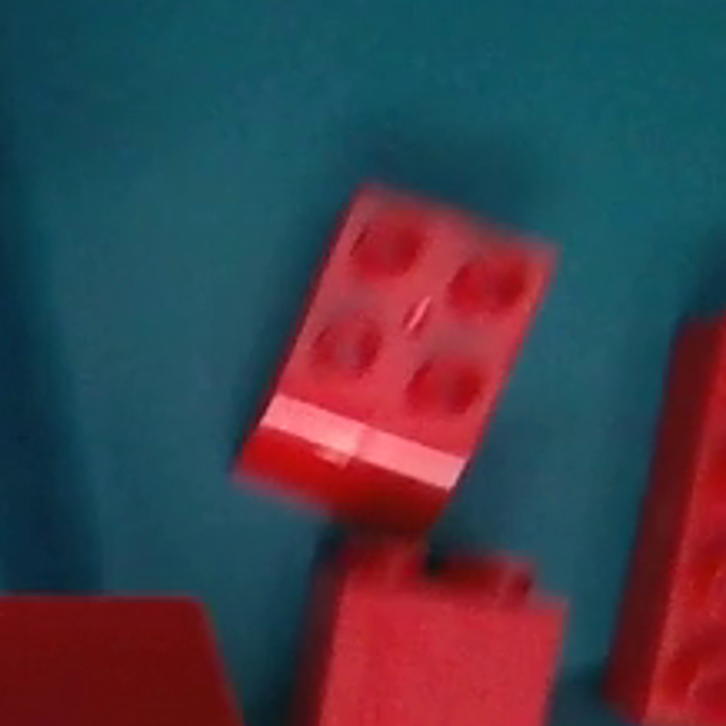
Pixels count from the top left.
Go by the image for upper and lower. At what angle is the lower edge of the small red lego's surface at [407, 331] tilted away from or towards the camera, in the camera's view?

3 degrees towards

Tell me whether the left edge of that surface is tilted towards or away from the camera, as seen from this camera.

towards

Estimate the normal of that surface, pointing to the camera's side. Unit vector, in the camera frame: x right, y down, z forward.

x=0.12, y=-0.03, z=-0.99

